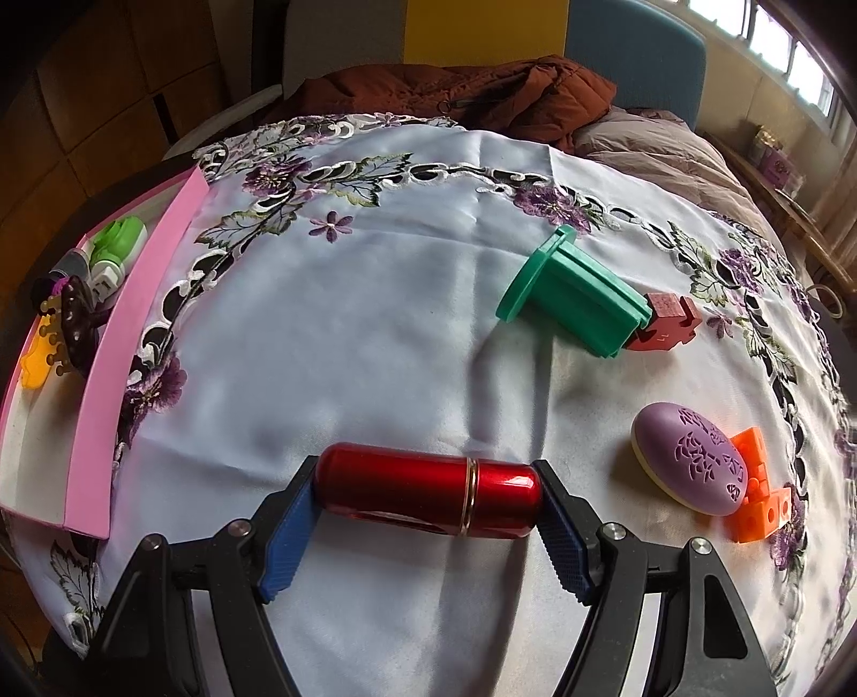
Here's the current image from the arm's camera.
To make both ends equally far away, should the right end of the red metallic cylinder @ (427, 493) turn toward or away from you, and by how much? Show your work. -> Ends: right (540, 507); left (315, 469)
Axis, left to right (right, down, forward): x=0.99, y=0.15, z=-0.09
Result: Turn it away from me by 1°
